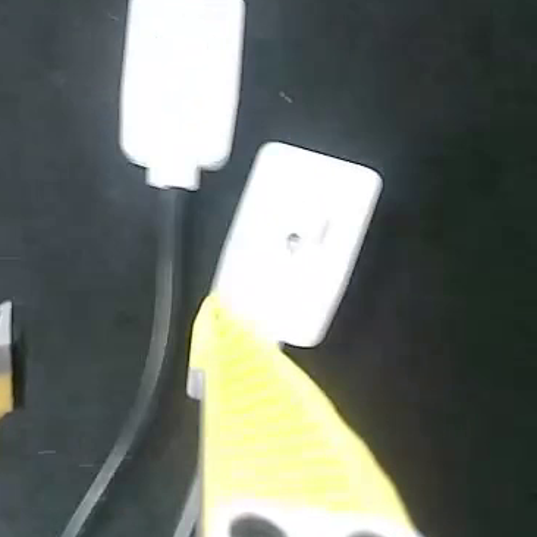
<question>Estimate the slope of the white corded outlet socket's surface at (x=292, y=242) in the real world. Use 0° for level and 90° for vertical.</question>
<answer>3°</answer>
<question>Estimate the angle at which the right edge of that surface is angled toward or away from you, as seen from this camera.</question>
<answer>6° away</answer>
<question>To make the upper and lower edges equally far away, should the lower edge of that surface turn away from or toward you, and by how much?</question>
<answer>turn it 6° away from me</answer>
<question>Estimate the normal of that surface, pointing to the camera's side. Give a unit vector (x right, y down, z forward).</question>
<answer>(0.08, -0.08, -0.99)</answer>
